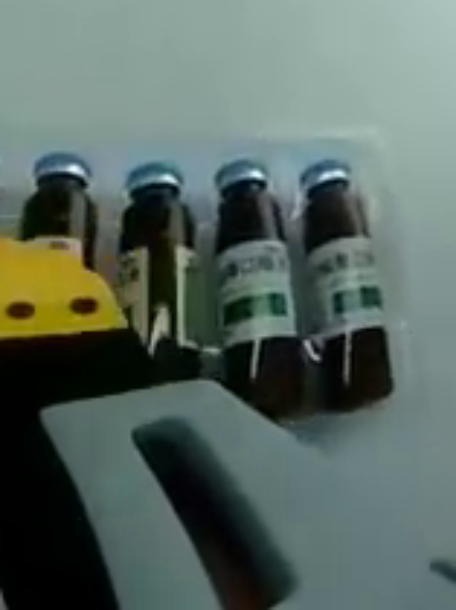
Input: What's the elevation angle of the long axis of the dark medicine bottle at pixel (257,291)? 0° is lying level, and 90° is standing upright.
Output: 6 deg
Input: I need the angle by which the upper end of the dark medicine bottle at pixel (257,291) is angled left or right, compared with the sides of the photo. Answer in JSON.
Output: {"direction": "left", "degrees": 5}
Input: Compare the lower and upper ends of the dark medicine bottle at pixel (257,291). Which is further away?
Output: the upper end
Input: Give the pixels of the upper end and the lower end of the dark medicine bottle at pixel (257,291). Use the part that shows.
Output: (241,158) and (263,422)
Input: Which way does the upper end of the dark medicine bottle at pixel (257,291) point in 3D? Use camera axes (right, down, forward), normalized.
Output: x=-0.09, y=-0.90, z=0.42
